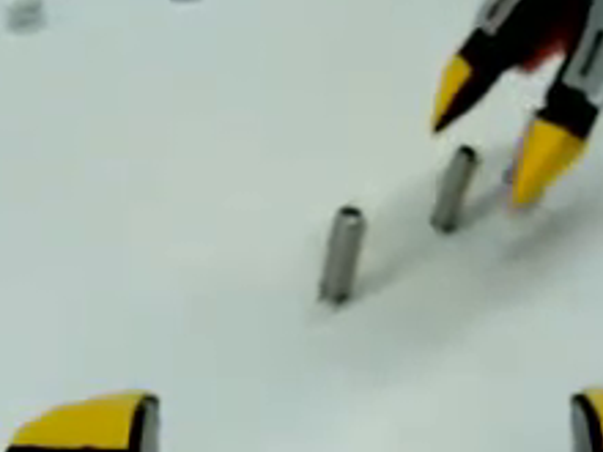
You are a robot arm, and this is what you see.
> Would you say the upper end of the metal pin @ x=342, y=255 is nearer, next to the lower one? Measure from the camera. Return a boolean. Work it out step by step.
Ends: upper x=351, y=206; lower x=333, y=303
Axis, lower to upper (right, down, forward): (0.09, -0.73, -0.67)
Result: True
